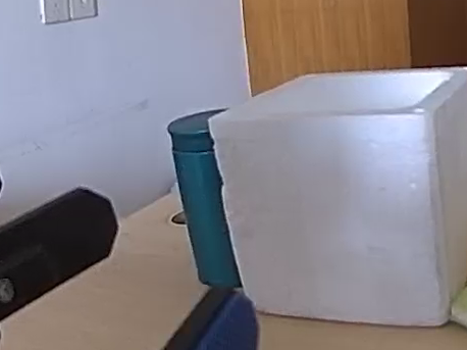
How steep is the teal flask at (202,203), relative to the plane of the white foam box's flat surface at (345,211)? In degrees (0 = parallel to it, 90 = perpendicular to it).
1 deg
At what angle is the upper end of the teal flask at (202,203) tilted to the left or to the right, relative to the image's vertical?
left by 11 deg
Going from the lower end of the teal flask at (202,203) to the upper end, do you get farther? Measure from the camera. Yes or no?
no
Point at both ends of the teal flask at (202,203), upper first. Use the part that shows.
(187,114) and (222,291)
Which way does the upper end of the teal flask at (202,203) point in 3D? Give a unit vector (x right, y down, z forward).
x=-0.16, y=-0.95, z=-0.26
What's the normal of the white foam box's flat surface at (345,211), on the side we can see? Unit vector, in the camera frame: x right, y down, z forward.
x=-0.52, y=0.32, z=-0.79
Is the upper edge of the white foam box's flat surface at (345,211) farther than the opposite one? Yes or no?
no
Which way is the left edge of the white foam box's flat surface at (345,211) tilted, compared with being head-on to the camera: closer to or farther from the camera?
farther
